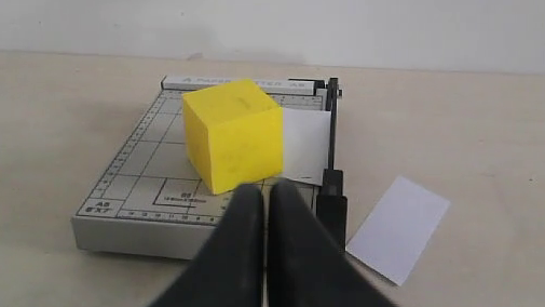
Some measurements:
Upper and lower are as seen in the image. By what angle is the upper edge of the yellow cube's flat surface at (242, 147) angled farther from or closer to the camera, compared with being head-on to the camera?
Closer by 32 deg.
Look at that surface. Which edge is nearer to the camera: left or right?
Left.
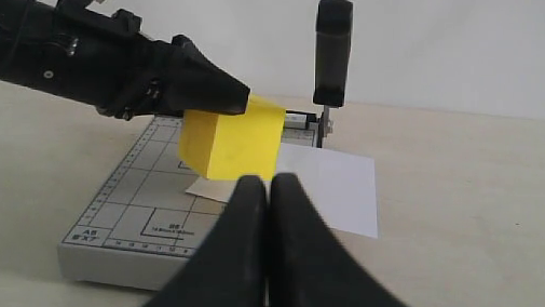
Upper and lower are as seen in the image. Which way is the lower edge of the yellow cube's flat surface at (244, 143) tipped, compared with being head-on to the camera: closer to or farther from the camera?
Farther.
